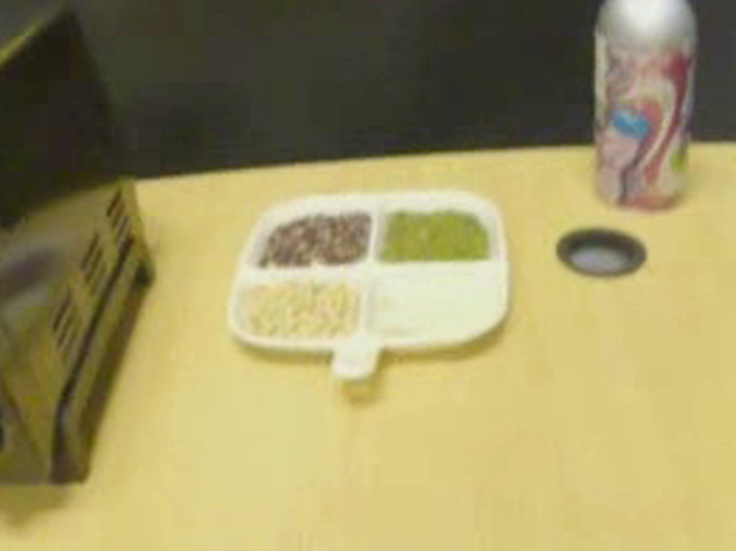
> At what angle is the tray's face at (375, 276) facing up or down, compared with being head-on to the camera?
up by 55 deg
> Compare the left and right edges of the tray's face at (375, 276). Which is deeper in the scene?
left
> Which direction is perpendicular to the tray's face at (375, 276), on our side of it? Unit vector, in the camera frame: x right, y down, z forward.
[-0.11, -0.81, -0.57]
